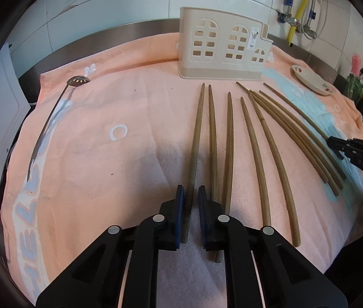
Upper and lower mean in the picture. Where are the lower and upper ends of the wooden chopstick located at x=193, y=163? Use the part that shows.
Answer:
x=183, y=243 and x=203, y=83
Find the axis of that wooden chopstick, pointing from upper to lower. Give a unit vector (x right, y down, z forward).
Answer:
x=-0.15, y=0.82, z=-0.55
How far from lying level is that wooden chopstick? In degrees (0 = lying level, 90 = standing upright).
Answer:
1°
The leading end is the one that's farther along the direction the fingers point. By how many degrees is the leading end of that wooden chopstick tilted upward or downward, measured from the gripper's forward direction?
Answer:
40° up
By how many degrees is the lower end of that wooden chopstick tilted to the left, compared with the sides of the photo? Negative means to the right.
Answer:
7
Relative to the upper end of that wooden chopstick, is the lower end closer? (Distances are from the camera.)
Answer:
Yes
